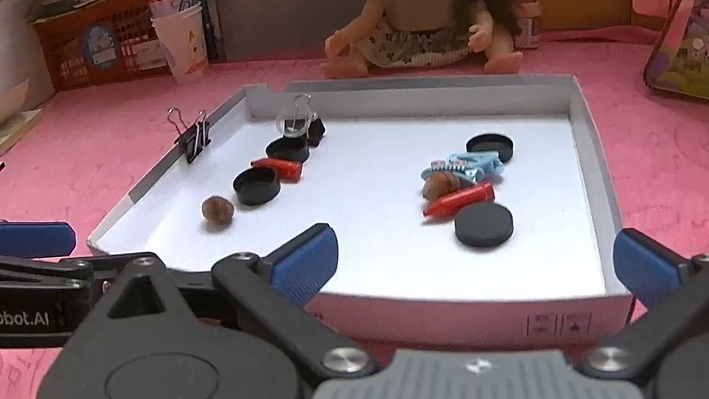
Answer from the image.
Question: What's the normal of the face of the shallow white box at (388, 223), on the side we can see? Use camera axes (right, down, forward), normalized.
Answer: (-0.19, -0.78, -0.60)

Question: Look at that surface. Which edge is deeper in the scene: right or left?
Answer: the left edge

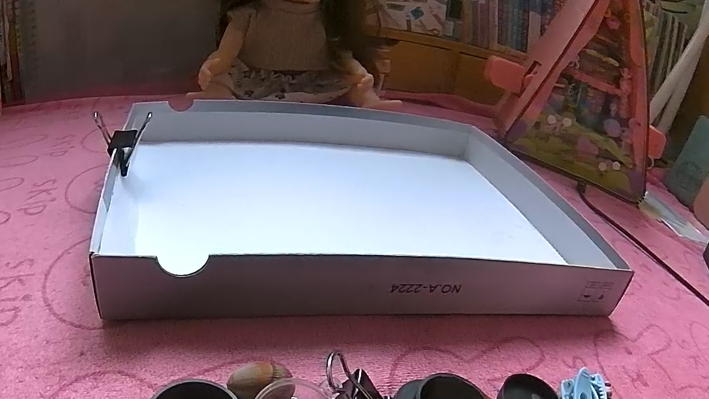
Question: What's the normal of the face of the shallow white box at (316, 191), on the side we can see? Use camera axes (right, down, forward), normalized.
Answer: (0.19, -0.88, -0.44)

